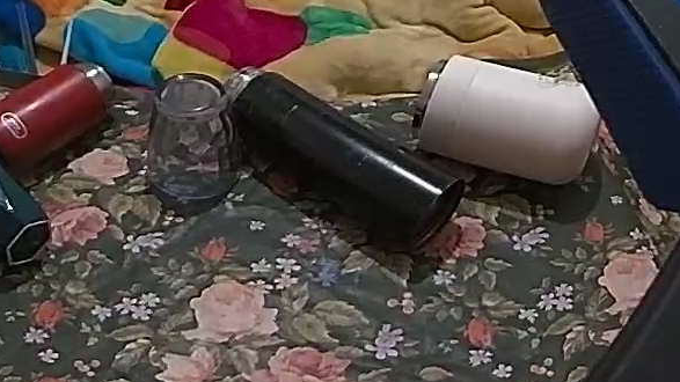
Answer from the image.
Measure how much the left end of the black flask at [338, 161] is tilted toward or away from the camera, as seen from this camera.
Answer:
26 deg away
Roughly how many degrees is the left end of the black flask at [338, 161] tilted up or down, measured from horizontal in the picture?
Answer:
34 deg up
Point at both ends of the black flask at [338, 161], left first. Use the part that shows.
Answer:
[235, 87] and [445, 228]
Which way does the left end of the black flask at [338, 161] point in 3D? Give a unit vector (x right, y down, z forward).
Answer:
[-0.73, -0.56, 0.40]
